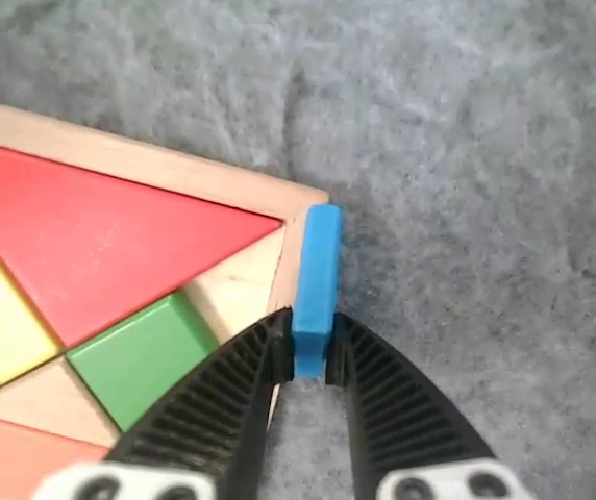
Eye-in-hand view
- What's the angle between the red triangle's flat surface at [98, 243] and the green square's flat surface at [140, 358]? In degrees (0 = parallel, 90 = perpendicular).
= 4°.
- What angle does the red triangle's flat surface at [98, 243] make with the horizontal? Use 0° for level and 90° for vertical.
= 2°.
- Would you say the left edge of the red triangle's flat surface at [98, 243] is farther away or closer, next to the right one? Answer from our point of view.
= Farther away.
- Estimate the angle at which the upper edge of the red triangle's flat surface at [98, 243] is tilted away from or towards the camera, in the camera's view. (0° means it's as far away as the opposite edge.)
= Towards by 11°.
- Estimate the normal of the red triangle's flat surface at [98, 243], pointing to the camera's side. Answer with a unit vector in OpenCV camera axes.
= (-0.07, 0.19, -0.98)
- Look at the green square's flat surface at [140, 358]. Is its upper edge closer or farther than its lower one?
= Closer.
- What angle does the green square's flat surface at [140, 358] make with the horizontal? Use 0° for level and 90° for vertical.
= 1°.
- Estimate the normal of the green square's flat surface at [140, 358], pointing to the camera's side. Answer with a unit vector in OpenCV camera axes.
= (-0.04, 0.24, -0.97)
